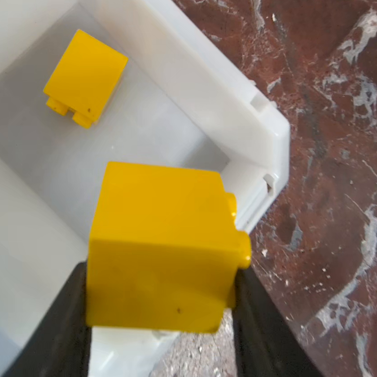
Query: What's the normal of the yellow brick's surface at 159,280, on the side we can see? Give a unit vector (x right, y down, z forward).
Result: [0.13, 0.56, -0.82]
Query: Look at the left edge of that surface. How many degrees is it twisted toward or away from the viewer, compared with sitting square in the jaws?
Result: 3° toward
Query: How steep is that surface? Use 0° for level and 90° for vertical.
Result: 28°
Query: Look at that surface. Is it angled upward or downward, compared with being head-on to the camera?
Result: down
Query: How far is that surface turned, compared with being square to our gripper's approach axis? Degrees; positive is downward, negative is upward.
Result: -7
